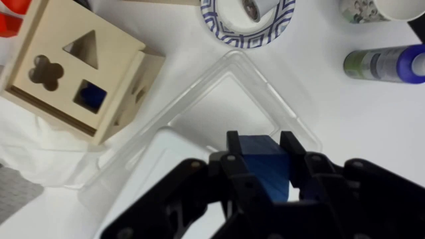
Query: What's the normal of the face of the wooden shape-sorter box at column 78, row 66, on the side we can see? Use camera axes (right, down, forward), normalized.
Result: (0.00, 0.22, -0.98)
